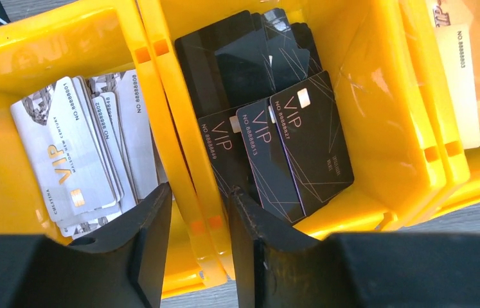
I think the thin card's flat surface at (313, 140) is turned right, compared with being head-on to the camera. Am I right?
Yes.
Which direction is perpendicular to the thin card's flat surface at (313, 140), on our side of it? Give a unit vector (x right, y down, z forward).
x=0.49, y=-0.05, z=-0.87
